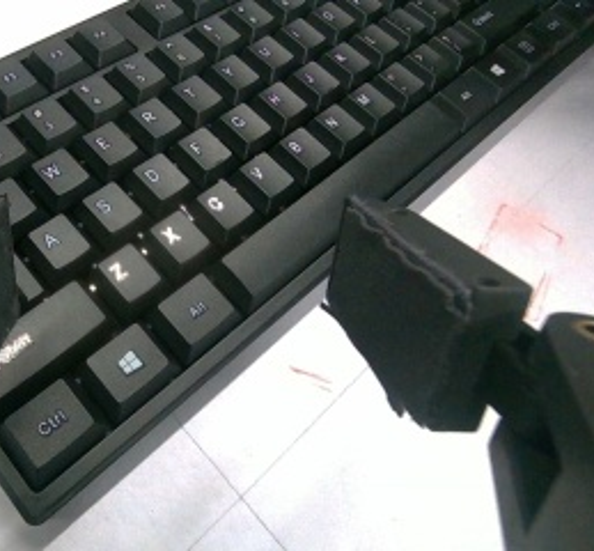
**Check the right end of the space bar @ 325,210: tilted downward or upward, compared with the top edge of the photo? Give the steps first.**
Ends: right 447,114; left 223,291
Result: up

